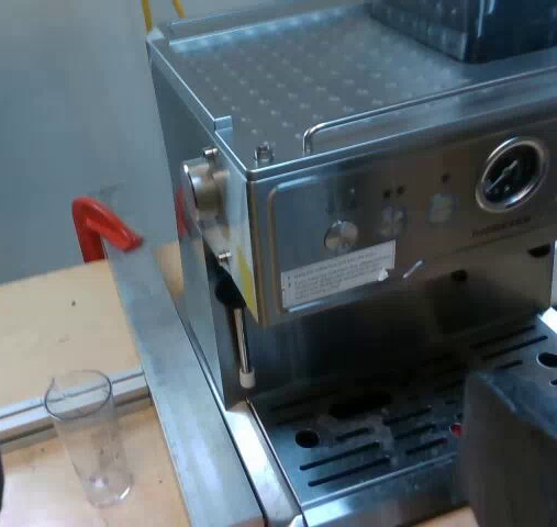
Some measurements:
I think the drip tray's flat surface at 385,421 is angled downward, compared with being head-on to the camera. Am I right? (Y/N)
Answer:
N
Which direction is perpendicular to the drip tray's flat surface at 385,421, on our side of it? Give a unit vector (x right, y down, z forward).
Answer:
[-0.05, -0.81, -0.58]
